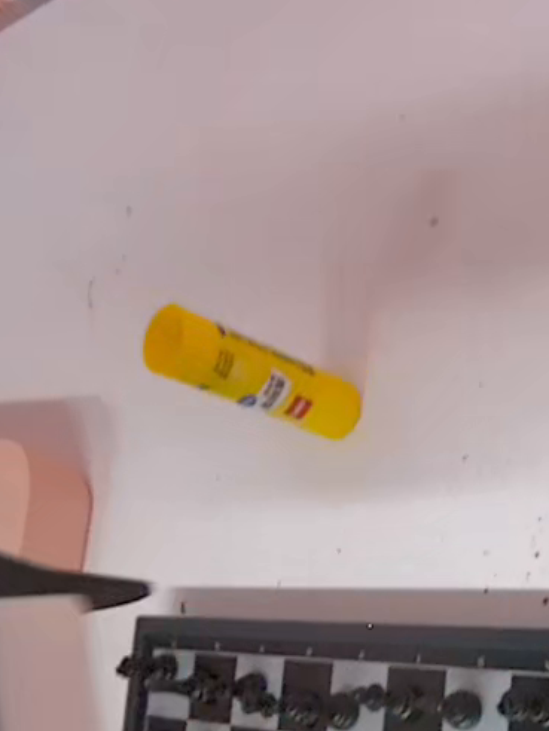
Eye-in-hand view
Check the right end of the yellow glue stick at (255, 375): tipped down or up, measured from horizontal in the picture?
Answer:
Down
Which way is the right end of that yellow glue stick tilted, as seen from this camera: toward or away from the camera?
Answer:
Away
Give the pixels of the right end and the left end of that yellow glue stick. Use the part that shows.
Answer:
(358, 420) and (147, 328)
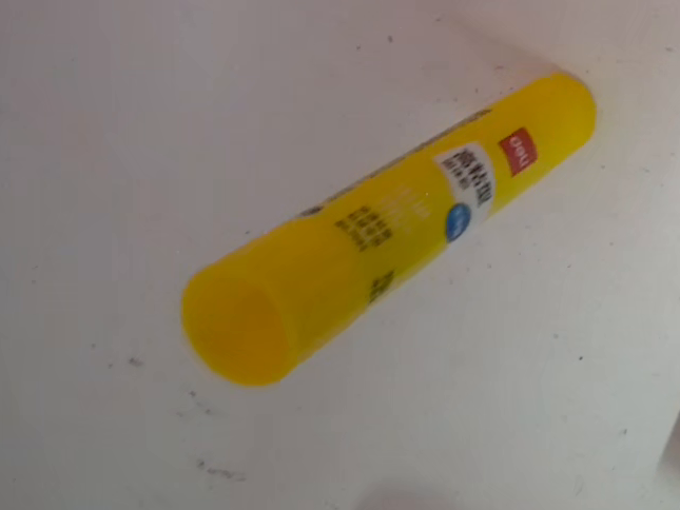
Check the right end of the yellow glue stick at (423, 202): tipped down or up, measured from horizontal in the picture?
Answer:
Up
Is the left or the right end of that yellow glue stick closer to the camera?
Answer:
Left
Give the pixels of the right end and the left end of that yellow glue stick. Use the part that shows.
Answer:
(589, 90) and (196, 356)
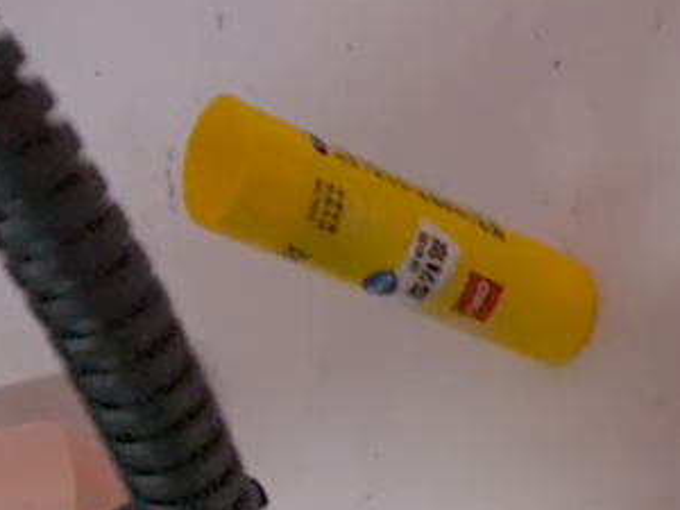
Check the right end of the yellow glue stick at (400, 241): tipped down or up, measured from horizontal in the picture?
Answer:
Down
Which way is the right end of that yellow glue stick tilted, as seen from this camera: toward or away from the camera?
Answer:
Away
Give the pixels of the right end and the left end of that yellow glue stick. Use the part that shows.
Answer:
(596, 328) and (184, 145)
